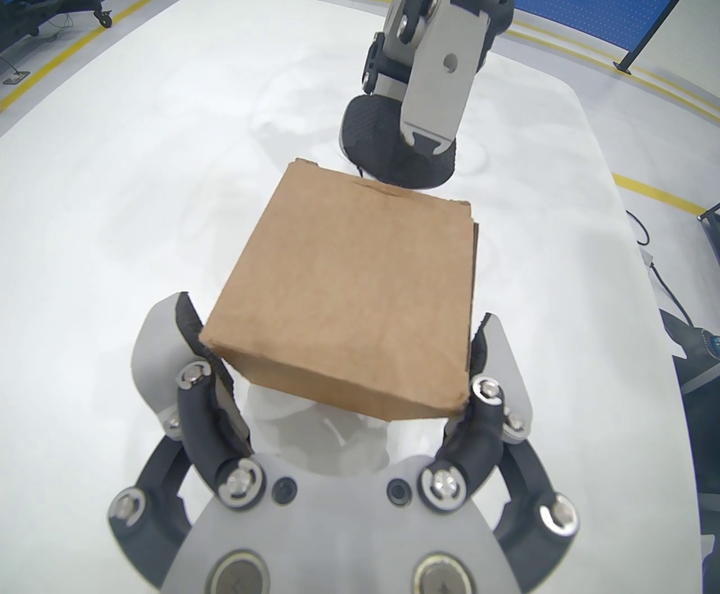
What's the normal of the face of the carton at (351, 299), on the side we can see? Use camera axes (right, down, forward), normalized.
[0.16, -0.46, -0.87]

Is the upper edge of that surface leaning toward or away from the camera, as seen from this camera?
Away

